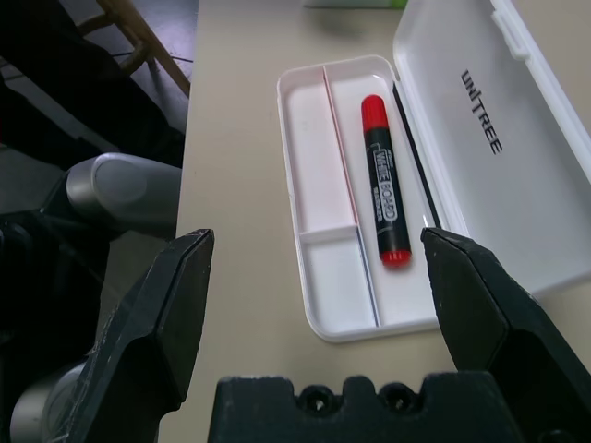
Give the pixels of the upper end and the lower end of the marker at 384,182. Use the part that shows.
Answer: 370,95 and 397,267
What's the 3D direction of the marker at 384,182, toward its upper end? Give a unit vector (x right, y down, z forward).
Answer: x=-0.03, y=-0.90, z=0.43
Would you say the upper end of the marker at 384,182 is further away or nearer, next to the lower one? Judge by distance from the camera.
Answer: Further away.
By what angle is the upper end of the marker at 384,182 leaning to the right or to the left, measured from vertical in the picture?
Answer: To the left by 9 degrees.
